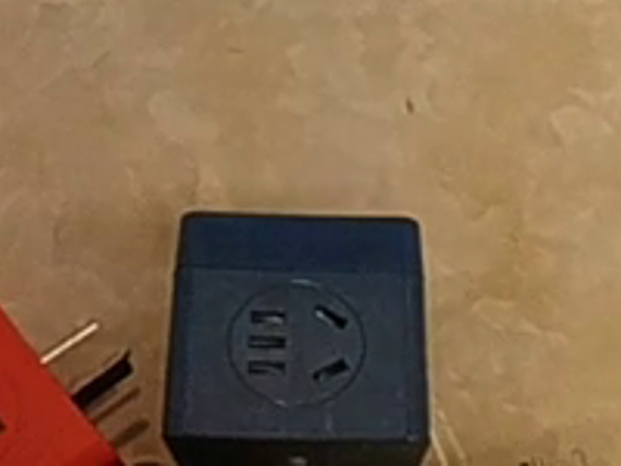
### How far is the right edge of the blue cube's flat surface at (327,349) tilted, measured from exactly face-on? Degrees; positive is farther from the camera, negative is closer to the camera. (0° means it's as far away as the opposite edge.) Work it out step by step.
Normal (right, down, forward): [-0.01, -0.42, -0.91]
Result: 0

